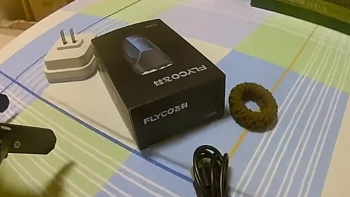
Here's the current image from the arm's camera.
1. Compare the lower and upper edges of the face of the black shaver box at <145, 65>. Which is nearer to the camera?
Lower.
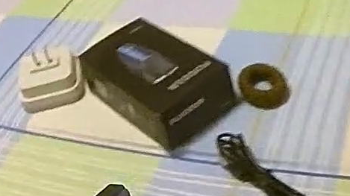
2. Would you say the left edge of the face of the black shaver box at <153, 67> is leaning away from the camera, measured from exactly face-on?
Yep.
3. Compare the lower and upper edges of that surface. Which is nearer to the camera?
Lower.
